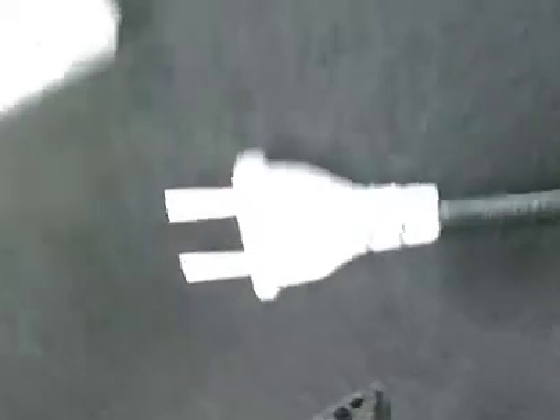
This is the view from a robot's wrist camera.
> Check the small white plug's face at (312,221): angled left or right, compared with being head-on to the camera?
Left
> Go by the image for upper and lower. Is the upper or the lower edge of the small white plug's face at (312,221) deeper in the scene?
The lower edge
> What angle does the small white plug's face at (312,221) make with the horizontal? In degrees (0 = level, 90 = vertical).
1 degree
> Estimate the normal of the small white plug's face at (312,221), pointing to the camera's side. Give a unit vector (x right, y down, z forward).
(-0.25, 0.36, -0.90)
